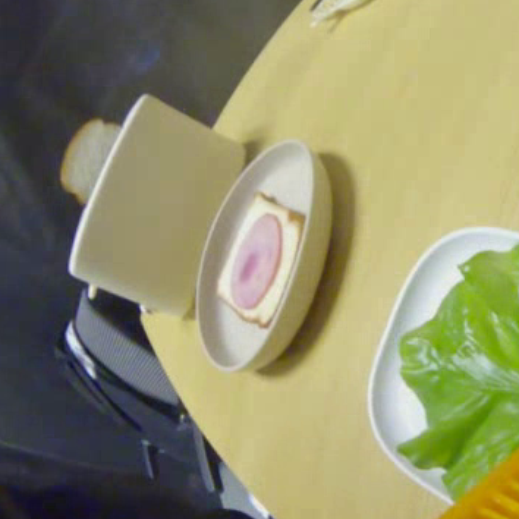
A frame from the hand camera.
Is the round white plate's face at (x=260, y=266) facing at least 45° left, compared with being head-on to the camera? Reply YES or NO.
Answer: YES
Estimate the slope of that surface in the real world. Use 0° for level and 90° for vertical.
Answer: 2°
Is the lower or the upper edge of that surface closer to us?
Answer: the lower edge
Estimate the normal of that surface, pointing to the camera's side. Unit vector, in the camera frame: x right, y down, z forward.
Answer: (-0.87, -0.26, -0.41)
